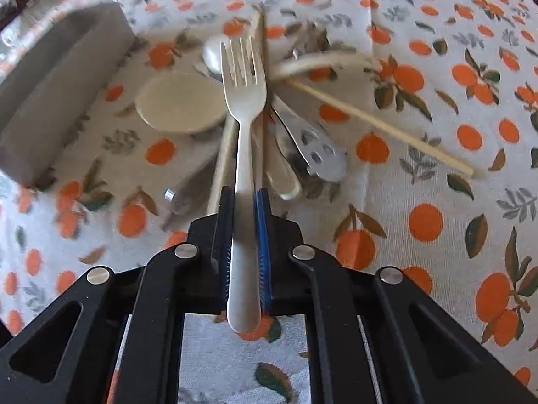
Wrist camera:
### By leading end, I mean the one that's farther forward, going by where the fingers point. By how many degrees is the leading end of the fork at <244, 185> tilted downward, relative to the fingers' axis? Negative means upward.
-35

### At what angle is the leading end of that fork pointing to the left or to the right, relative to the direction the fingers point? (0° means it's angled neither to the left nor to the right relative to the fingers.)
1 degree right

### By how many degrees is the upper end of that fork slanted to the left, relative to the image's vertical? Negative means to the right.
-1

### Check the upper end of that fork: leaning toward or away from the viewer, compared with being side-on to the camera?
away

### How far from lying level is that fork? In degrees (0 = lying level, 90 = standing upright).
1 degree

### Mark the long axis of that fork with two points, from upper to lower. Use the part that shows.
<246, 37> and <243, 332>

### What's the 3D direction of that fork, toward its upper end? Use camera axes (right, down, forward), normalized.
(-0.04, -0.91, 0.42)

